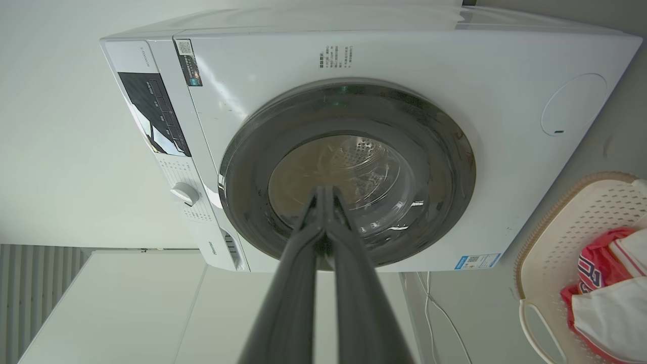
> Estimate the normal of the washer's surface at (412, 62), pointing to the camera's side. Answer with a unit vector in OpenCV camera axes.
[0.01, 0.64, -0.77]
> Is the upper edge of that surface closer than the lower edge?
Yes.
